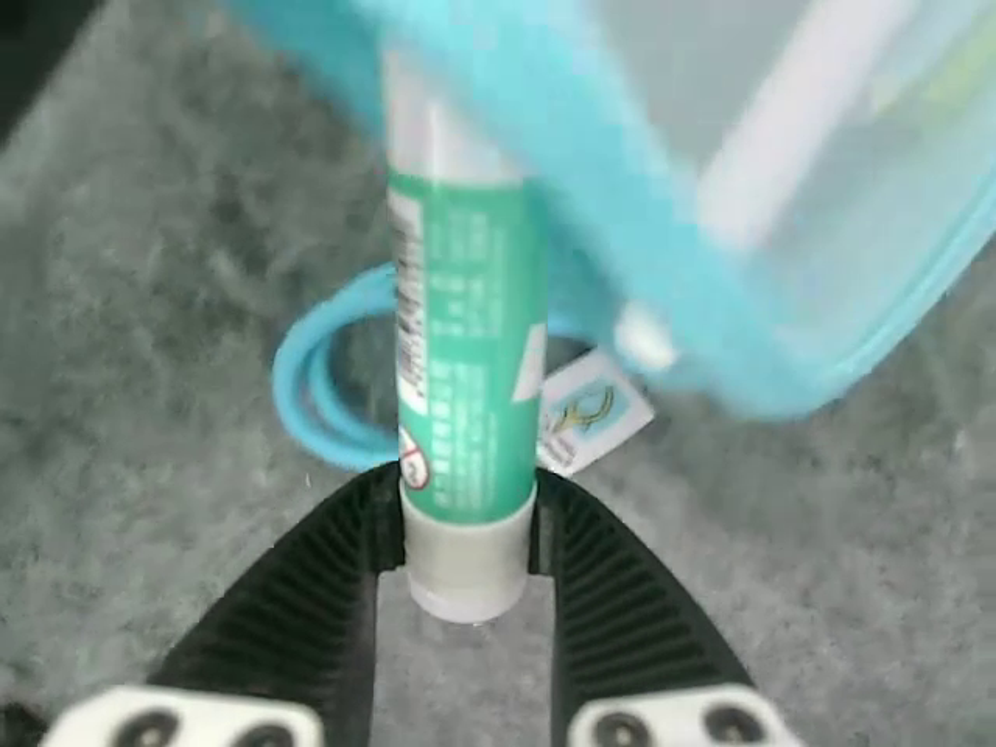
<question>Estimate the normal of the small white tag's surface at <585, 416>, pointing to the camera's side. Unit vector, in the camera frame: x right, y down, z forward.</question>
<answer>x=-0.01, y=0.37, z=-0.93</answer>
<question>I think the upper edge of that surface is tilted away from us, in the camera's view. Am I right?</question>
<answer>no</answer>
